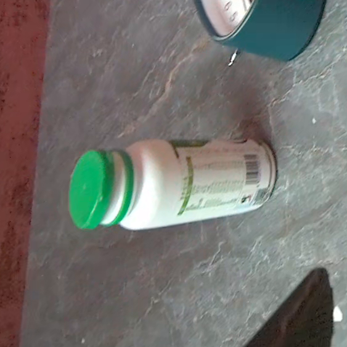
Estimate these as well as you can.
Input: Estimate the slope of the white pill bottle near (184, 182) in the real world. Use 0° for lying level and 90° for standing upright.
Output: 87 deg
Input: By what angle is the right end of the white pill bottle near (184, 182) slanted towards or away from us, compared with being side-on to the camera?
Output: away by 26 deg
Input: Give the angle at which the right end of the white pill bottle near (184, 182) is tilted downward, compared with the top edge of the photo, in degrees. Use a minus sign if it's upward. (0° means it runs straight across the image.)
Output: -6
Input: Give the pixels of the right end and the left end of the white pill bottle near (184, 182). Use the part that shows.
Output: (276, 172) and (69, 194)
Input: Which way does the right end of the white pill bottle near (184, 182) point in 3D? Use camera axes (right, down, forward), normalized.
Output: [0.91, -0.02, 0.42]
